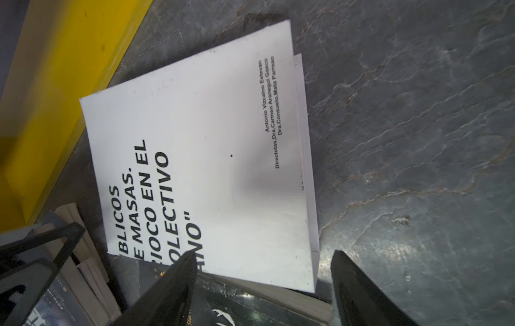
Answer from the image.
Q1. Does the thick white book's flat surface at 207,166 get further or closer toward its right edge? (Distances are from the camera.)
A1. Closer

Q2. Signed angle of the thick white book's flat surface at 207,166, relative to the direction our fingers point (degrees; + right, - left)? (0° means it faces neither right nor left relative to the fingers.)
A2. -24

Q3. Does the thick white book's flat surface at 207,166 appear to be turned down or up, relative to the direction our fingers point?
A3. Up

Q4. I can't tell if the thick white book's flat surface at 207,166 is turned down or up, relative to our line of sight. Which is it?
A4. Down

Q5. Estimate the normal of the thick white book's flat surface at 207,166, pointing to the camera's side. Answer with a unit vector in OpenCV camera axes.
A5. (-0.40, 0.14, -0.91)

